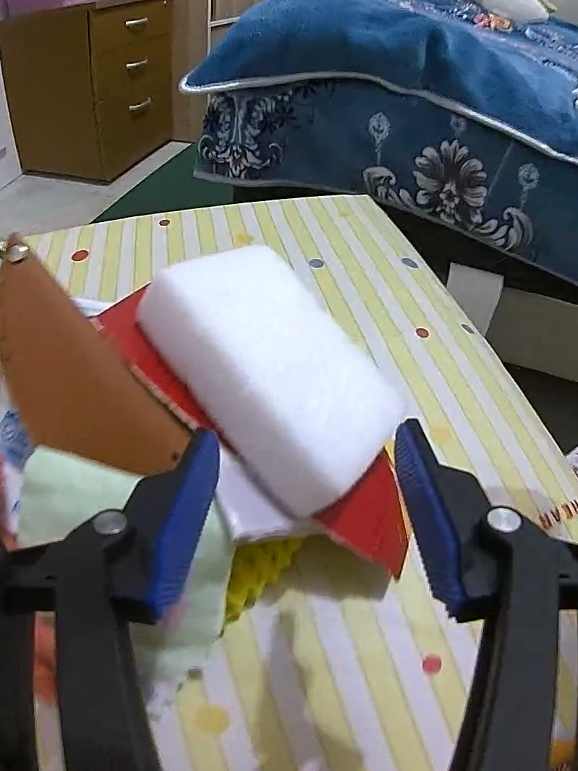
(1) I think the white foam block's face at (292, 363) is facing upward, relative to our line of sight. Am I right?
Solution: yes
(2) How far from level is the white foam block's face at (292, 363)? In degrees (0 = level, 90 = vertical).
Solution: 28°
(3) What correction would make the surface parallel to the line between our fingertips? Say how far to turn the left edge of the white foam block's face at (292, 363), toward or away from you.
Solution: turn it away from me by 32°
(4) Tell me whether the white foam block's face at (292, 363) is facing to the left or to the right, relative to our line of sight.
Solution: to the right
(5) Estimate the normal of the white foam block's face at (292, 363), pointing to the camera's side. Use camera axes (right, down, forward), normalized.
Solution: (0.52, -0.52, -0.68)
